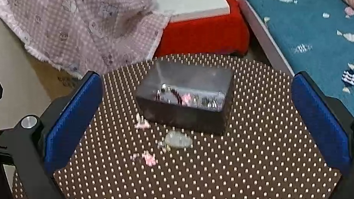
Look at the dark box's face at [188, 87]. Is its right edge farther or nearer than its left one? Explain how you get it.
Normal (right, down, forward): [-0.15, -0.69, -0.71]
Result: Nearer
